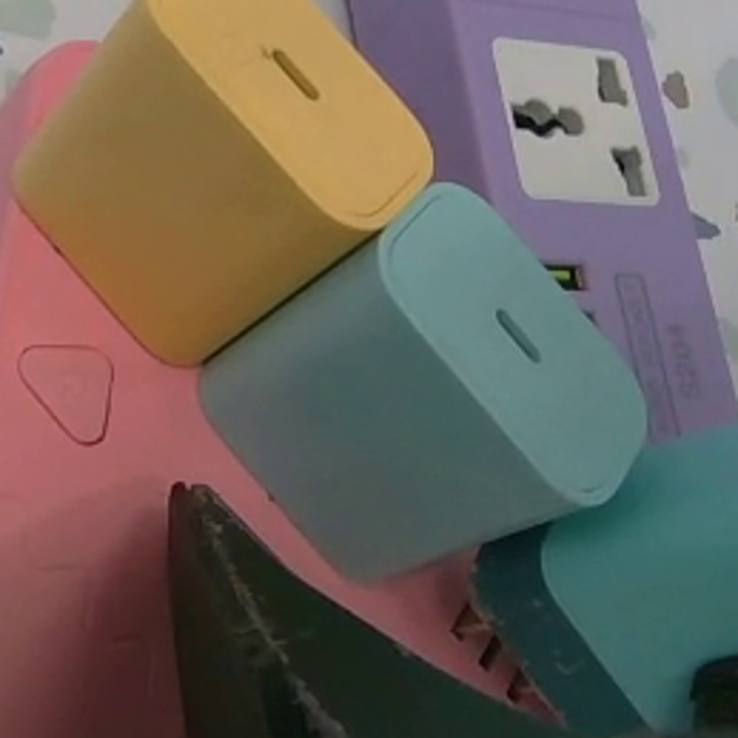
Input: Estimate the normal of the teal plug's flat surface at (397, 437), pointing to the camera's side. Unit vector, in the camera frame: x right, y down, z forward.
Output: x=-0.42, y=0.50, z=-0.76
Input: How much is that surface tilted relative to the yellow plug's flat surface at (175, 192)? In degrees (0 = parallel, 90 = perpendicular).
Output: 3°
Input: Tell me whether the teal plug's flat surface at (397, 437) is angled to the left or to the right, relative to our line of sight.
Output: to the left
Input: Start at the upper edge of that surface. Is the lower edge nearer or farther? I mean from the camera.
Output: farther
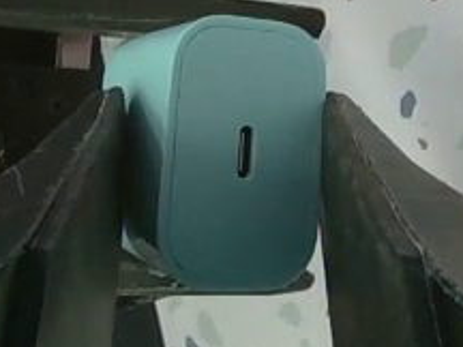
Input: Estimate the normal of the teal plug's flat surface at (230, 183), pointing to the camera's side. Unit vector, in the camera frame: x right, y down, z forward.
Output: x=0.32, y=0.05, z=-0.95
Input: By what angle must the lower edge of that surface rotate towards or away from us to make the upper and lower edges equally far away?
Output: turn it 4° towards us
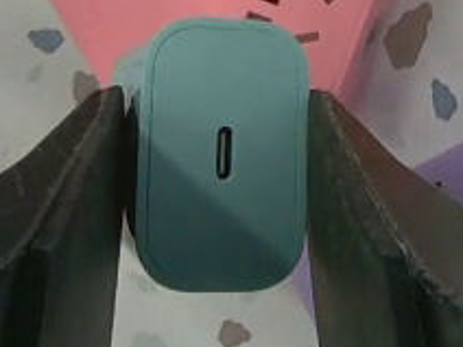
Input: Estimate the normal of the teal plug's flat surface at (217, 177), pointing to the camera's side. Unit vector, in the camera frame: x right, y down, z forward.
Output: x=0.18, y=0.02, z=-0.98
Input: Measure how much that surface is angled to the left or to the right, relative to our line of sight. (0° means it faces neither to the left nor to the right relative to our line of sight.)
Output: 10° to the right
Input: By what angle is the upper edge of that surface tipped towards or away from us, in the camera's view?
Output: 2° towards us
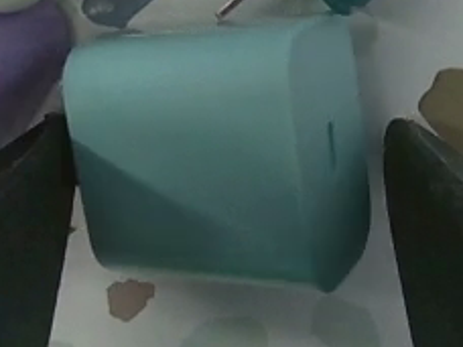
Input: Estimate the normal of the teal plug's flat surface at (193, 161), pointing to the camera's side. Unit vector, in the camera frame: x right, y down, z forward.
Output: x=-0.28, y=0.33, z=-0.90
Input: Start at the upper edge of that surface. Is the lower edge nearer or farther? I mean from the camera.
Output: farther
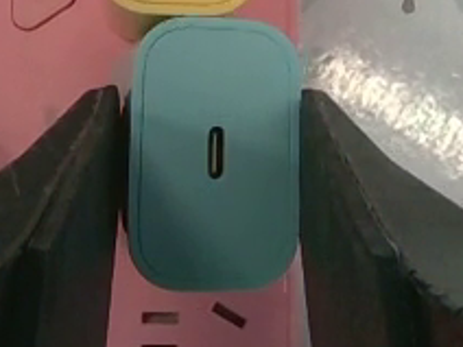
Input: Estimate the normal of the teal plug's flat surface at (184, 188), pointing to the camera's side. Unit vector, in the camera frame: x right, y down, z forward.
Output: x=0.09, y=0.12, z=-0.99
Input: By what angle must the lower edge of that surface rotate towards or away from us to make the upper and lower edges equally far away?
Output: turn it 8° towards us
